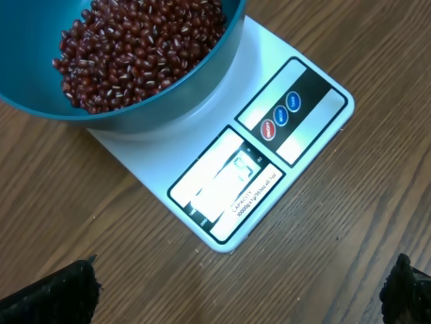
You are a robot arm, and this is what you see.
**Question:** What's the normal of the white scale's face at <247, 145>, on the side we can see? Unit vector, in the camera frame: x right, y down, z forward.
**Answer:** [-0.13, -0.20, -0.97]

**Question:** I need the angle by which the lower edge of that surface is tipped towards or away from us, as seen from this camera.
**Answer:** 14° towards us

